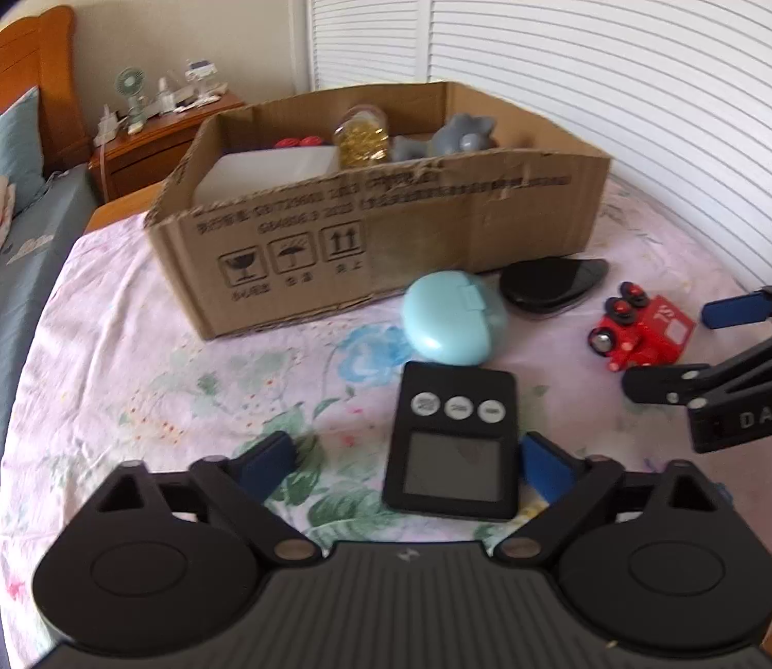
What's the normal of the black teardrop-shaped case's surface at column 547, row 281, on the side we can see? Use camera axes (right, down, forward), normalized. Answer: [-0.01, -0.66, -0.75]
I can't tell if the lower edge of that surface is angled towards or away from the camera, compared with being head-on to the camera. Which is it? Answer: towards
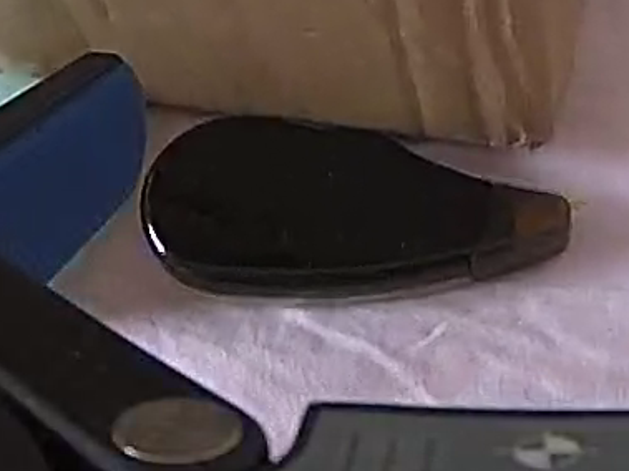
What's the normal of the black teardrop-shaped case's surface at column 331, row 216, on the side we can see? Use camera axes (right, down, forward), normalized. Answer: [-0.18, -0.43, -0.88]
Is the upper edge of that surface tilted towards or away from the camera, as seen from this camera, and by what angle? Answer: 27° away
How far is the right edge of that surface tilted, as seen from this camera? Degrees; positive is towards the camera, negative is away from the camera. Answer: 11
